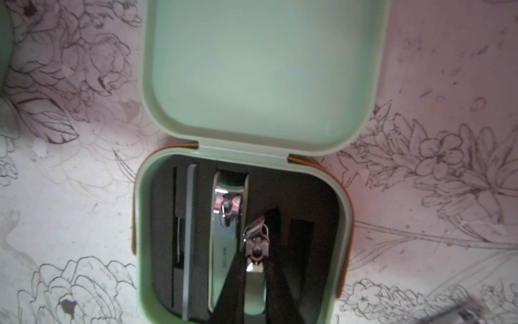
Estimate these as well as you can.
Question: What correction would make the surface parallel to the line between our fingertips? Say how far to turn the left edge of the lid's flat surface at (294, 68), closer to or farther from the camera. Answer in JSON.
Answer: {"turn": "closer", "degrees": 3}

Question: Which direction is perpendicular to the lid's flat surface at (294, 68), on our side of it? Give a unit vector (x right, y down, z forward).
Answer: [-0.03, 0.16, -0.99]

